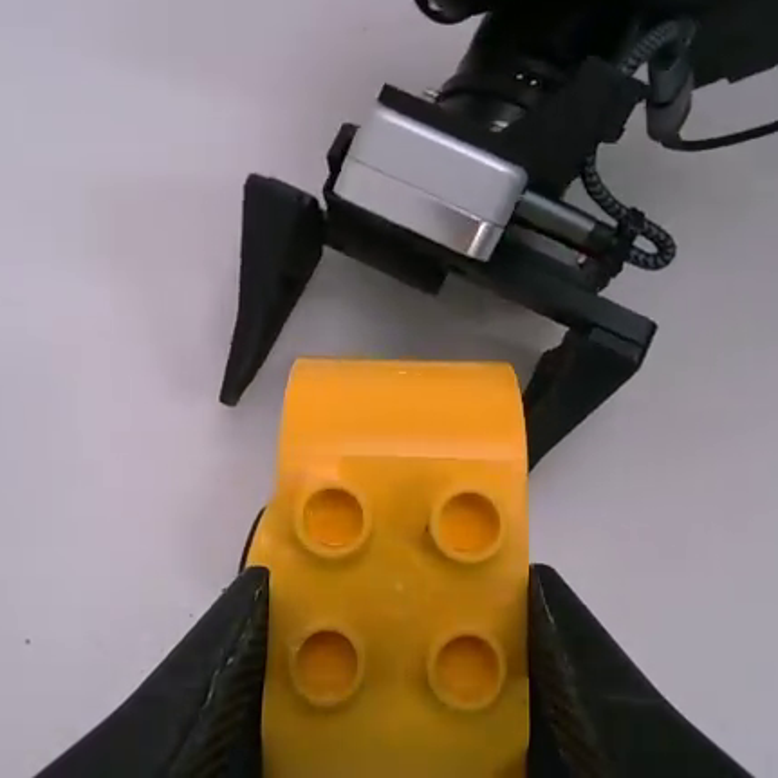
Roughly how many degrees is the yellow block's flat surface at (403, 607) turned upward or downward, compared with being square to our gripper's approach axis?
38° up
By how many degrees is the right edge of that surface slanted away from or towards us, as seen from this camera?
2° towards
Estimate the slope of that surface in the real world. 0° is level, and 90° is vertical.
15°
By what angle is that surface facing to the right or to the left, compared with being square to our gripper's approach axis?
4° left
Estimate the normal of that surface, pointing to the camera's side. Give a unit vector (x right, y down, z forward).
x=-0.05, y=-0.15, z=-0.99
